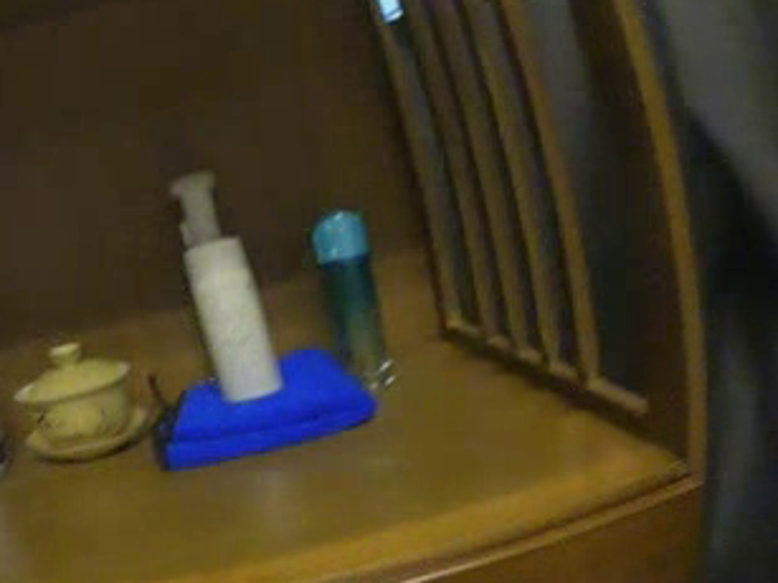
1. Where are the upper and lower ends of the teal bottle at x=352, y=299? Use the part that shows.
x=334, y=208 and x=368, y=390
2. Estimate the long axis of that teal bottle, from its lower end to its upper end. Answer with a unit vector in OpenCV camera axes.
[-0.15, -0.94, -0.29]
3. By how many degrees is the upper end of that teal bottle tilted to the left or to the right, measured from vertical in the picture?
Left by 11°
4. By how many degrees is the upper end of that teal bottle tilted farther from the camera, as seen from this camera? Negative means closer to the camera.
-18
